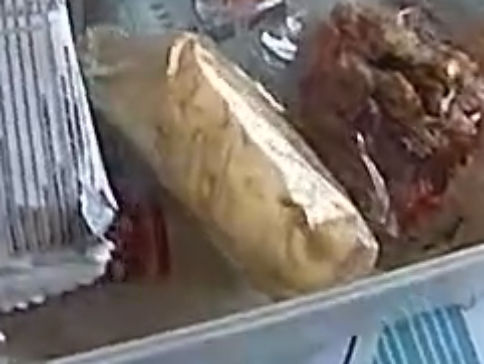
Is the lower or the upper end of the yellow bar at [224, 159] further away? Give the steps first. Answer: Ends: upper [99, 23]; lower [351, 293]
Axis, lower to upper (right, down, forward): [-0.66, -0.71, -0.23]
Result: lower
